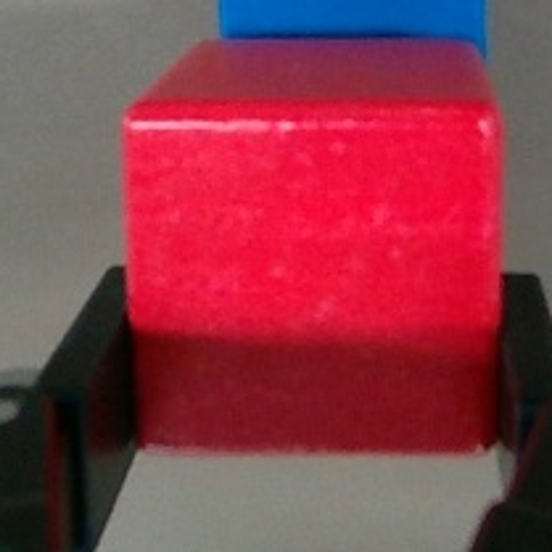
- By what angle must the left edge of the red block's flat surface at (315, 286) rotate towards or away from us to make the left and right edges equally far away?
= Turn it towards us by 6°.
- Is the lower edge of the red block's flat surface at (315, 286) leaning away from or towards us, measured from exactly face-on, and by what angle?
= Away by 22°.
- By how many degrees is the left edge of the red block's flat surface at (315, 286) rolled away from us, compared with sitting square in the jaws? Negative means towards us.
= 1
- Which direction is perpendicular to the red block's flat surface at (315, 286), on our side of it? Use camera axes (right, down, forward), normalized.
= (-0.13, 0.36, -0.92)
